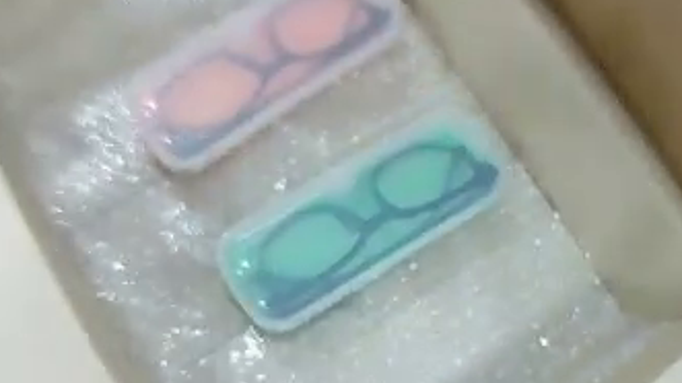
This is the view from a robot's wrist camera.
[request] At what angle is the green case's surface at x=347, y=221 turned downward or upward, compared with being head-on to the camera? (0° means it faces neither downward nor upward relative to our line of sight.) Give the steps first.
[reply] Normal (right, down, forward): x=-0.05, y=-0.41, z=-0.91
Result: 22 degrees up
